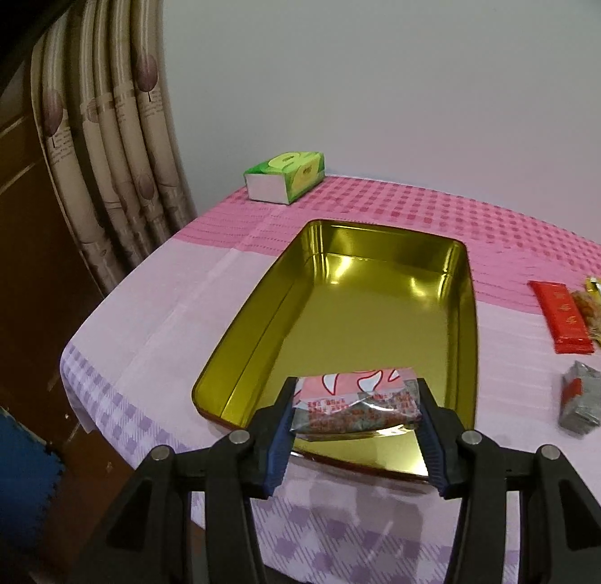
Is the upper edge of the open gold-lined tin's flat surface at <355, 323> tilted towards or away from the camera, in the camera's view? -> Away from the camera
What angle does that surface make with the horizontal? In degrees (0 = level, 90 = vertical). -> 1°
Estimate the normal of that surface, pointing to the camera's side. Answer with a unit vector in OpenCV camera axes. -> x=-0.13, y=-0.72, z=-0.68
